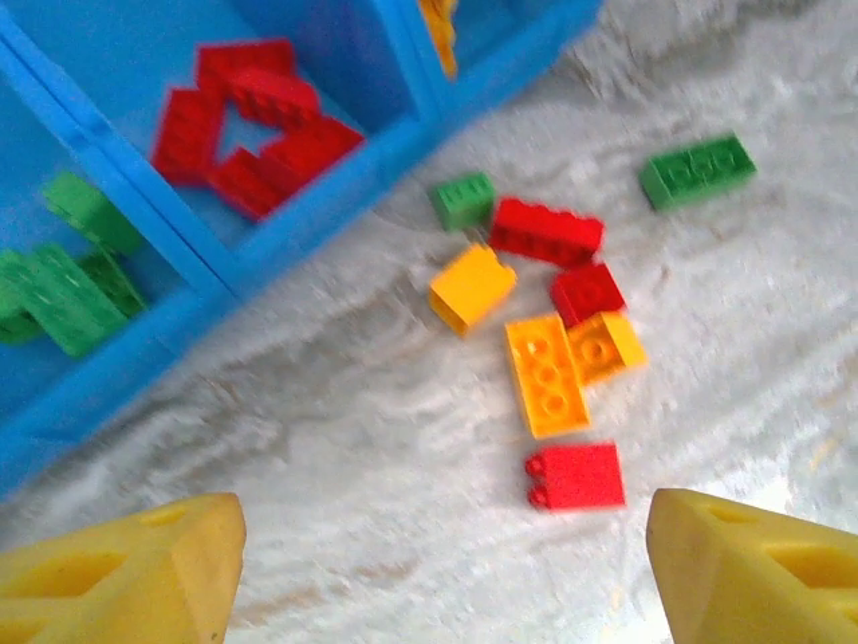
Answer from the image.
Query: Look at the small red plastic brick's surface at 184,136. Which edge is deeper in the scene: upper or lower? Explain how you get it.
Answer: Normal (right, down, forward): x=0.05, y=-0.32, z=-0.95
Result: The upper edge
